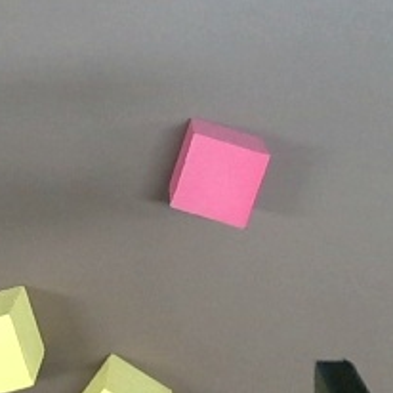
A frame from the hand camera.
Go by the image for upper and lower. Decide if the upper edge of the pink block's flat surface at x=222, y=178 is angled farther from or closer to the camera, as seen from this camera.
closer to the camera
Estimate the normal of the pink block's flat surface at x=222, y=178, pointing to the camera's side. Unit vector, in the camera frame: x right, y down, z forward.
x=-0.01, y=0.30, z=-0.95
